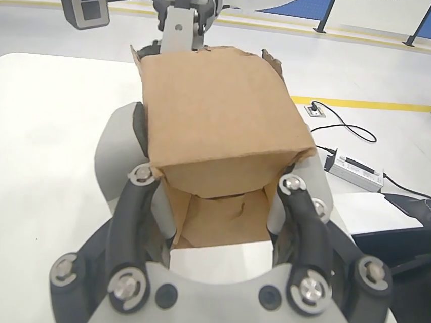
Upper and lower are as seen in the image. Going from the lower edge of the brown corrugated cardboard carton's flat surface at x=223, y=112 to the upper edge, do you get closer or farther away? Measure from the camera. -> farther away
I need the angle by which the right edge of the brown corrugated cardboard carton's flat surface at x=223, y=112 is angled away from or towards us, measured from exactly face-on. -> 3 degrees away
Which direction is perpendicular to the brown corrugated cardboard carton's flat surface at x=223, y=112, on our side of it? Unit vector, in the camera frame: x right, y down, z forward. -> [0.01, -0.49, -0.87]
